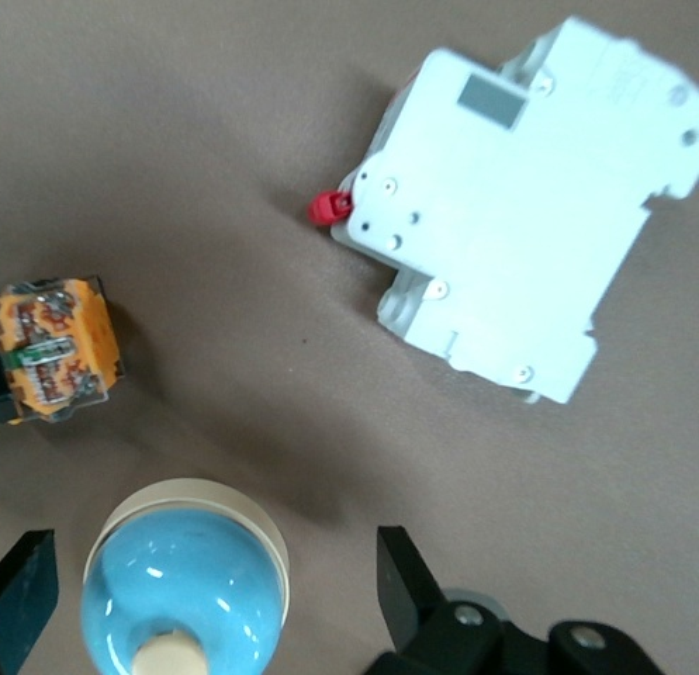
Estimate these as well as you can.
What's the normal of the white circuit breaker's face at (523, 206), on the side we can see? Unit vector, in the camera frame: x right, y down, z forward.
x=0.15, y=0.17, z=-0.97

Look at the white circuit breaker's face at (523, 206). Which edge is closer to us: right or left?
left

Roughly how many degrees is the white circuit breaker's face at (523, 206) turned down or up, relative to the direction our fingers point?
3° down

